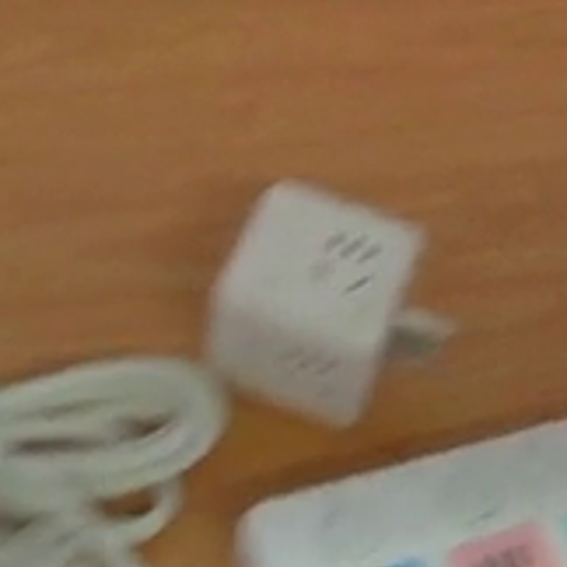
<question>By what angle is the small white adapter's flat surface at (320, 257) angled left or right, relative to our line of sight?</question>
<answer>right by 9°</answer>
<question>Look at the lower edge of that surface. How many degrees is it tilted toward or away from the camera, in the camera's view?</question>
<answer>toward by 38°</answer>
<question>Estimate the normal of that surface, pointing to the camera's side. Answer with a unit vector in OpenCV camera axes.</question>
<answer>x=0.11, y=-0.59, z=-0.80</answer>
